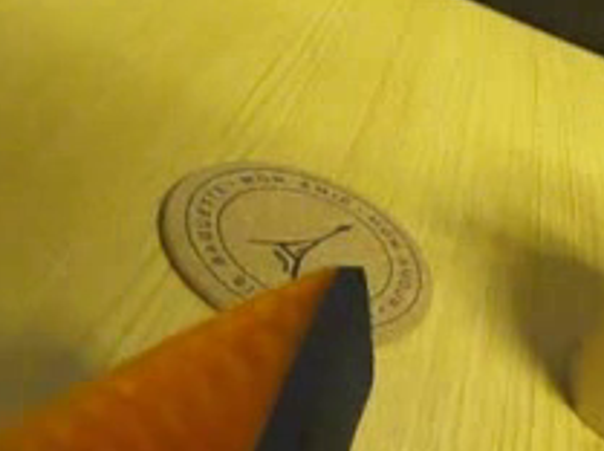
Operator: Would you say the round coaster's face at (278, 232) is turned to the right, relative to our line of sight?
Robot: yes
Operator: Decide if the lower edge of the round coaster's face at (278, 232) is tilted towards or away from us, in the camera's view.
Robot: towards
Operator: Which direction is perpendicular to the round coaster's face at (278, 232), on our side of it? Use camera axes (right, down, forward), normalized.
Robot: (0.33, -0.69, -0.64)
